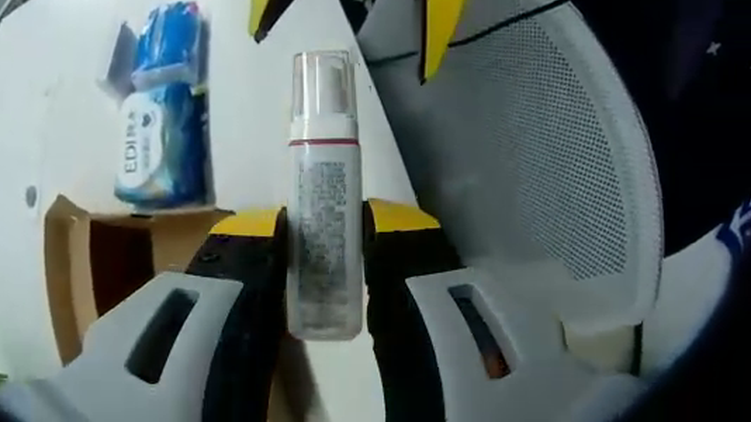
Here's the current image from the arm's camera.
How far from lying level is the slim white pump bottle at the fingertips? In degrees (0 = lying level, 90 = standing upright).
7°
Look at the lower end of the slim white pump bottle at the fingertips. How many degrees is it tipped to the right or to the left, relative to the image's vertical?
0°
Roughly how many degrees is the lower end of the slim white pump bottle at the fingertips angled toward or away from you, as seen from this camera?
4° toward me
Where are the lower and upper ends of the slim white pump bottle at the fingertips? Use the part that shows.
324,341 and 322,51
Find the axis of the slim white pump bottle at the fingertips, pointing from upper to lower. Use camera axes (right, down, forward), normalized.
[0.05, 1.00, 0.00]
